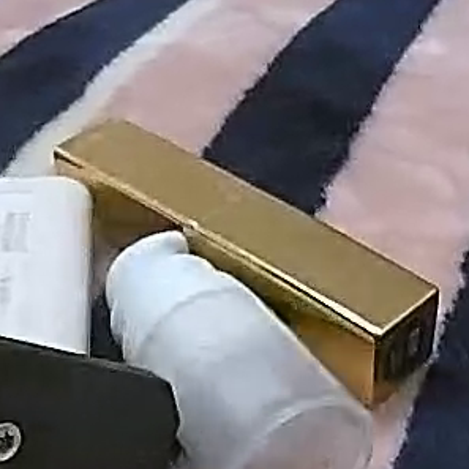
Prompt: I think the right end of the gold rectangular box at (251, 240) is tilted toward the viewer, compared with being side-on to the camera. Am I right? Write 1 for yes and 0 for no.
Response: 1

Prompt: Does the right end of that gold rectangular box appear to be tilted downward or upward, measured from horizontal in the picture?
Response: Down.

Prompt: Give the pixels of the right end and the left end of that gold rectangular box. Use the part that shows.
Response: (430, 357) and (68, 130)

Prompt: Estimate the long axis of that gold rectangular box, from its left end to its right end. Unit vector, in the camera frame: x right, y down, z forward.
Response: x=0.68, y=0.43, z=-0.59

